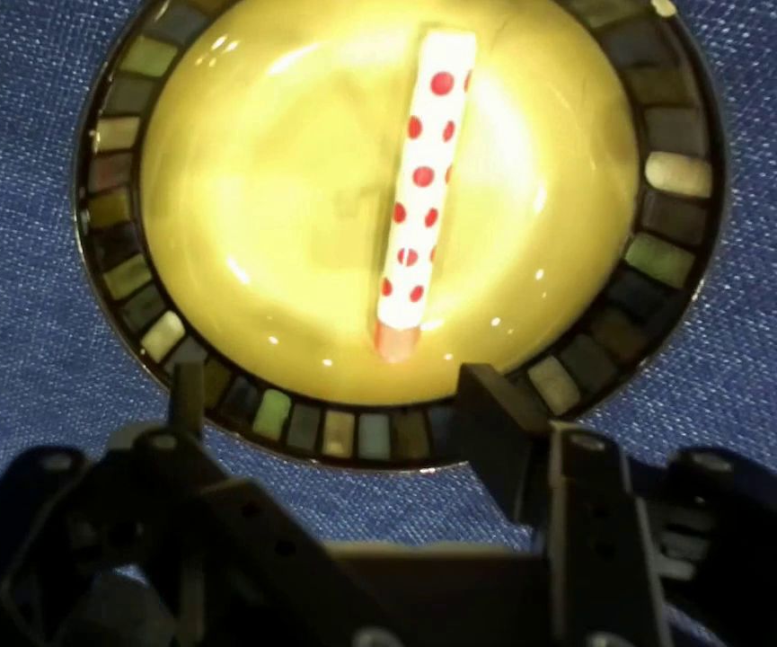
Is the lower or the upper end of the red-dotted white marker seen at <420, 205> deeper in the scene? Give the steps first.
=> Ends: upper <451, 30>; lower <393, 362>
Axis, lower to upper (right, down, forward): (0.14, -0.87, -0.48)
Result: lower
